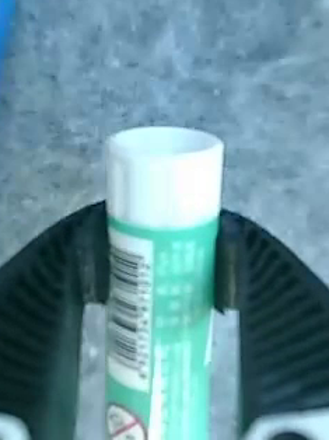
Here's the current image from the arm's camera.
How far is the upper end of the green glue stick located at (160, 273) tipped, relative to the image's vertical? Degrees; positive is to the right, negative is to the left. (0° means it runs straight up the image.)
0
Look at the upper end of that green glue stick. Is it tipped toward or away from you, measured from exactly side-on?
Toward.
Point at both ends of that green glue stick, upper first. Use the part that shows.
(159, 128) and (160, 439)
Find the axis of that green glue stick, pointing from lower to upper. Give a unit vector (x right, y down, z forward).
x=-0.01, y=-0.95, z=-0.32
